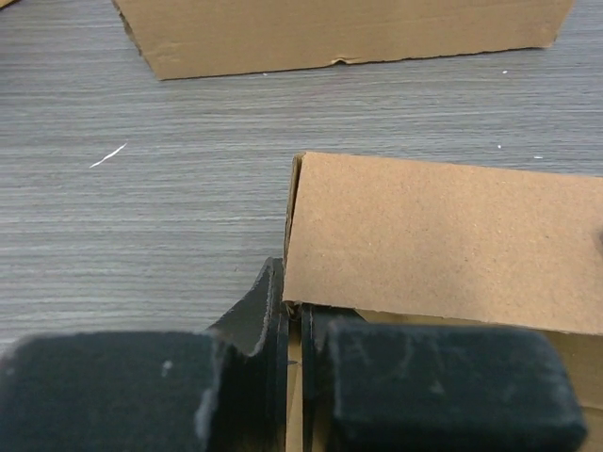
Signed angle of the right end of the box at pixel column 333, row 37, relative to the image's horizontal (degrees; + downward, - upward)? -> -3
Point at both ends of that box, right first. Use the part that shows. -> column 566, row 27 and column 124, row 48
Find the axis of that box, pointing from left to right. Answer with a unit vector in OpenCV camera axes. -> [1.00, -0.05, 0.00]
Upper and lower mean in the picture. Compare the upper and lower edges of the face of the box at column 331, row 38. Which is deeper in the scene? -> lower
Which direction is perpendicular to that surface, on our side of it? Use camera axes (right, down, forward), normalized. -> [0.05, 0.89, -0.45]
